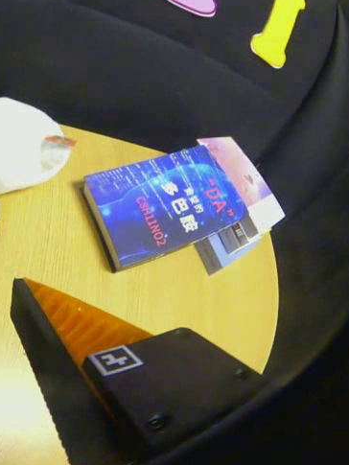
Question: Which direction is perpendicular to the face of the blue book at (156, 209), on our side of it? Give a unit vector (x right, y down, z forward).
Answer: x=0.40, y=-0.40, z=-0.83

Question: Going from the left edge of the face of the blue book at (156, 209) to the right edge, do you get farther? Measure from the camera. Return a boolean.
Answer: true

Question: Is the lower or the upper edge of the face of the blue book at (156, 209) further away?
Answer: upper

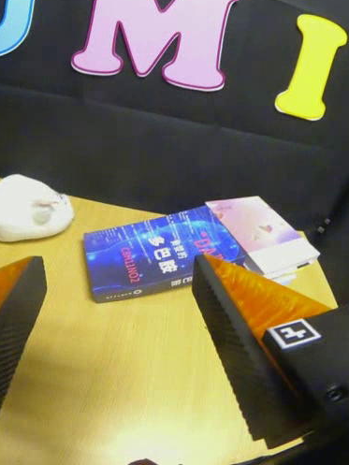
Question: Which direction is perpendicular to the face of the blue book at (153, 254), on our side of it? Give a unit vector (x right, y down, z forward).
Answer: x=-0.05, y=-0.67, z=-0.74

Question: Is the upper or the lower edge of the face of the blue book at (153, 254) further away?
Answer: upper

